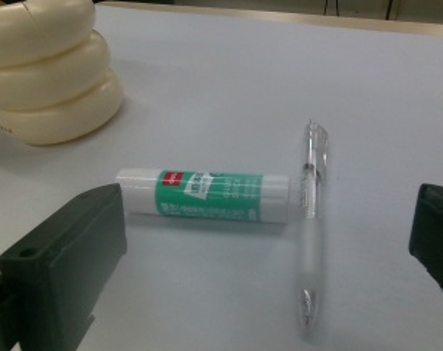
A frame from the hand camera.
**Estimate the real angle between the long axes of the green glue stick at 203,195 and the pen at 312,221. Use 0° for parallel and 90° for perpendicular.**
89 degrees.

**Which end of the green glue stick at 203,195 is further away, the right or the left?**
Left.

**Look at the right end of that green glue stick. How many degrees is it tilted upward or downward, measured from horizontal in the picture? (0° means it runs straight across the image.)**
5 degrees down.

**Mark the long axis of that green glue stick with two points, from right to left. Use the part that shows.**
288,203 and 115,187

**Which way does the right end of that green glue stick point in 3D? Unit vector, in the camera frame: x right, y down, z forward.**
x=0.97, y=0.08, z=-0.24

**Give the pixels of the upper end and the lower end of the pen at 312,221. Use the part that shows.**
317,120 and 307,330

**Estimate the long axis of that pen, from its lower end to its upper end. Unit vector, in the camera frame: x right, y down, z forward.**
x=0.24, y=-0.68, z=0.70

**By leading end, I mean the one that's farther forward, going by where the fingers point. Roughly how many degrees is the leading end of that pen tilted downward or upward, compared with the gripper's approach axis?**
27 degrees up.

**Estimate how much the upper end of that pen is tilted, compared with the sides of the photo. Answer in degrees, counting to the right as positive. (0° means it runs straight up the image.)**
3

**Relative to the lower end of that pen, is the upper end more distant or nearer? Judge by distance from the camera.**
More distant.

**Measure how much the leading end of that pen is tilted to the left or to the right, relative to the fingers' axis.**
13 degrees right.

